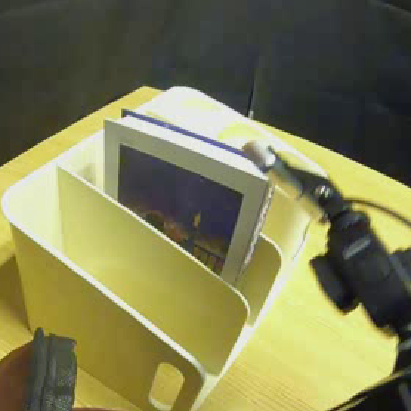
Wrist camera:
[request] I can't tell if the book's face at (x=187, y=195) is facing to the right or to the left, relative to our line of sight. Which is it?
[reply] left
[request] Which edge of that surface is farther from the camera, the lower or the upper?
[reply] lower
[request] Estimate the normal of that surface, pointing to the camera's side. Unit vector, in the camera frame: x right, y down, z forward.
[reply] x=-0.49, y=0.43, z=-0.76
